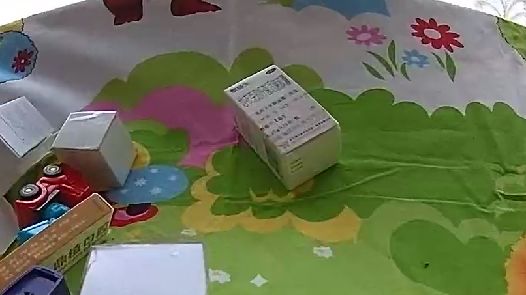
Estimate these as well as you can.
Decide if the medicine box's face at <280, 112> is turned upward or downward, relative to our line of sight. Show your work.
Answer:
Normal (right, down, forward): [-0.14, -0.59, -0.80]
Result: upward
